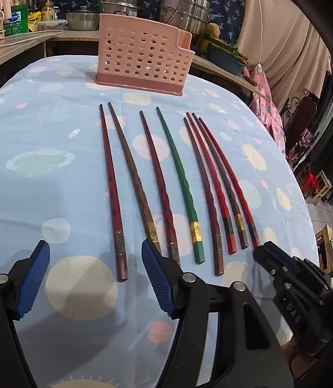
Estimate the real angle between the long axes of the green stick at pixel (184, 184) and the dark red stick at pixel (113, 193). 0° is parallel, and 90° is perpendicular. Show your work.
Ends: upper (156, 107); lower (200, 264)
Axis, lower to upper (right, down, forward): [-0.17, -0.84, 0.52]
Other ends: upper (100, 104); lower (123, 281)
Other axis, lower to upper: [-0.25, -0.84, 0.48]
Result: 6°
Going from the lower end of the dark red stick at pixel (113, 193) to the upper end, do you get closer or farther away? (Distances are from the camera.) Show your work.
Ends: upper (100, 104); lower (123, 281)
Axis, lower to upper (right, down, forward): [-0.25, -0.84, 0.48]
Result: Farther away
